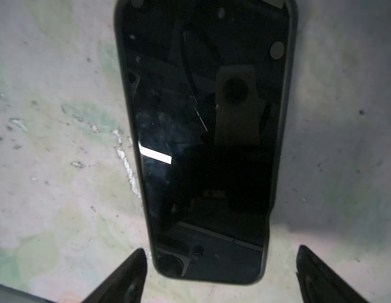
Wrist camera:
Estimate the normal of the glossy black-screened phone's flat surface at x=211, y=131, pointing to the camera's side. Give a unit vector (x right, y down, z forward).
(-0.20, 0.28, -0.94)
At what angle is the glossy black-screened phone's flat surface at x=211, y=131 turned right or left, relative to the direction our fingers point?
Left by 5°
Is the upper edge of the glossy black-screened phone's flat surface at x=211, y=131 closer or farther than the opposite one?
Closer
